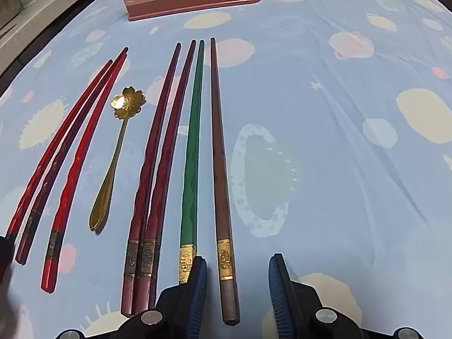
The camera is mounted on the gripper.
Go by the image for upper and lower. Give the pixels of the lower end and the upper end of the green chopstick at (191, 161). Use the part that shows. (187, 282) and (202, 40)
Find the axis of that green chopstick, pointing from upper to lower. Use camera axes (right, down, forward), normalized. [0.02, 0.82, -0.58]
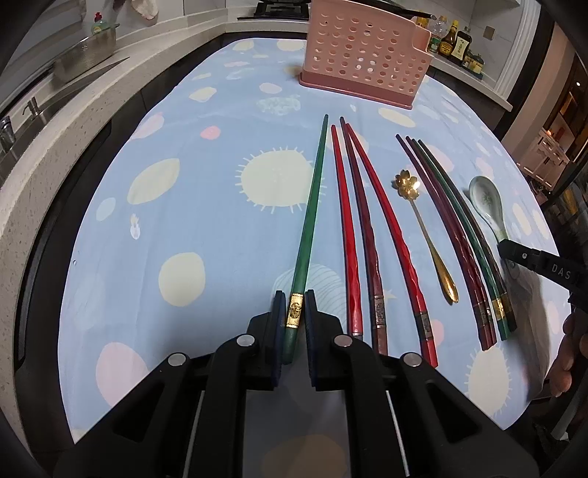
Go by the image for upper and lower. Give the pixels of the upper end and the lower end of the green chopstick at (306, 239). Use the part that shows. (326, 114) and (284, 363)
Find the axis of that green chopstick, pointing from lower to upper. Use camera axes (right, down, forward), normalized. [0.17, -0.85, 0.50]
